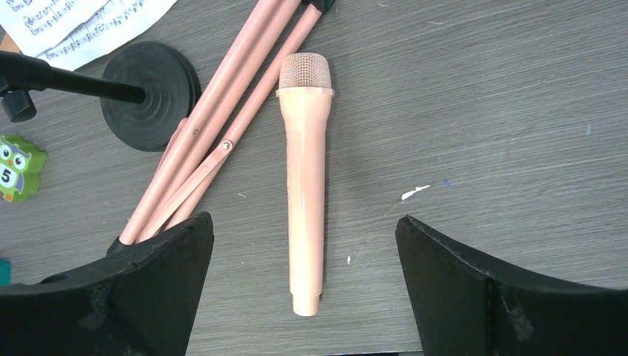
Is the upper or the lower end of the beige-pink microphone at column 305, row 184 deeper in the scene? Lower
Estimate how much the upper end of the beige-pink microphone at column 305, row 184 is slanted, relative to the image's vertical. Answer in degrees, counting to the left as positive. 1
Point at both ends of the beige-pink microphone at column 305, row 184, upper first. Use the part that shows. column 302, row 53 and column 307, row 315
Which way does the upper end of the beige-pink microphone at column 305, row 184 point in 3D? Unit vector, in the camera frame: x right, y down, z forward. (-0.01, -0.98, -0.18)
